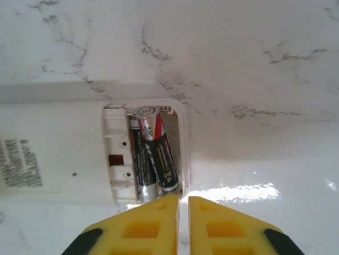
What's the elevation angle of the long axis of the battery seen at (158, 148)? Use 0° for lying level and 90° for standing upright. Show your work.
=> Ends: lower (171, 191); upper (145, 106)
Axis, upper to lower (right, down, forward): x=0.25, y=0.90, z=0.36
Up: x=-0.21, y=0.29, z=-0.93
Result: 7 degrees
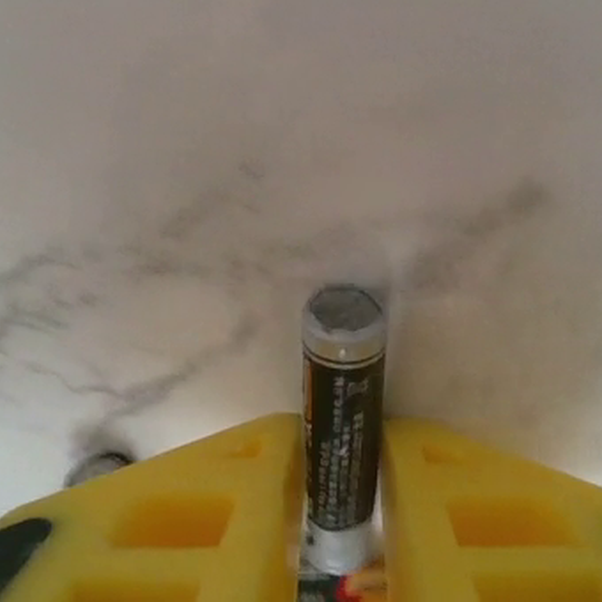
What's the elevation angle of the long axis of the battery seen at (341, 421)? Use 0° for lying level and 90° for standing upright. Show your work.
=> Ends: lower (337, 574); upper (345, 285)
Axis, upper to lower (right, down, forward): x=0.01, y=0.81, z=0.58
Up: x=-0.26, y=0.60, z=-0.76
Result: 3 degrees
